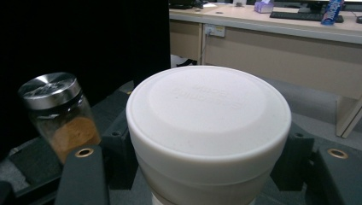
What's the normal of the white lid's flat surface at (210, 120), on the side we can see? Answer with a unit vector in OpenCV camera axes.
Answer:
x=0.00, y=-0.79, z=-0.61
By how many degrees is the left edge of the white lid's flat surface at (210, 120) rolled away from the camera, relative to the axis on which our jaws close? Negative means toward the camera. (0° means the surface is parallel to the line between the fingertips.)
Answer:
1
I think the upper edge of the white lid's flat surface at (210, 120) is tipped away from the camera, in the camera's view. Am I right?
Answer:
Yes.
